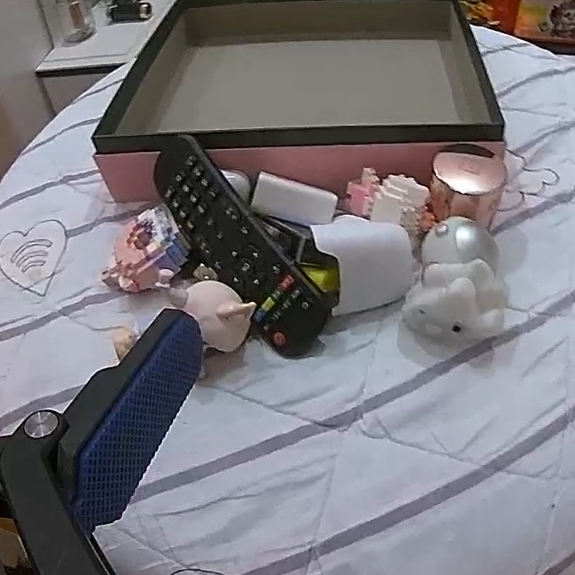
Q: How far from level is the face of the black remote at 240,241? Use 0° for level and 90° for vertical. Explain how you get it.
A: Normal (right, down, forward): x=-0.51, y=0.09, z=-0.86
Up: x=-0.14, y=-0.55, z=-0.82
Result: 43 degrees
